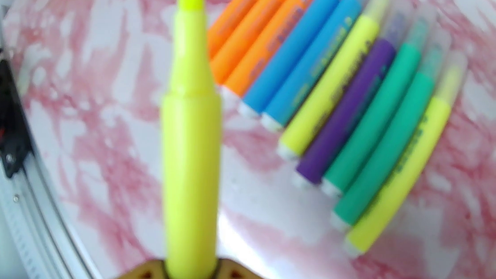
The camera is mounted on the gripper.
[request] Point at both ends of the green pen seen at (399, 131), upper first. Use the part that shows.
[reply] (445, 30) and (334, 225)
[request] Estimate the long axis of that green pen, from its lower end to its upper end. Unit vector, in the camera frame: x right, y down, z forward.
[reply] x=0.59, y=-0.80, z=-0.06
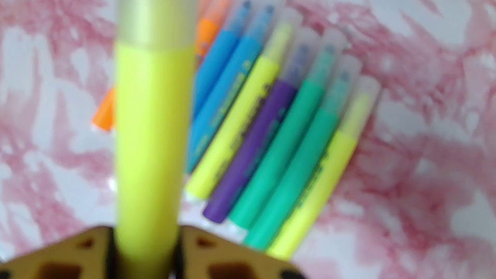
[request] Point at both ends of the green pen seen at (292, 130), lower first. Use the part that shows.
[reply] (234, 224) and (339, 30)
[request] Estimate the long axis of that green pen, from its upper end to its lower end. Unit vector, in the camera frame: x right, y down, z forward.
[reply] x=-0.50, y=0.87, z=0.00
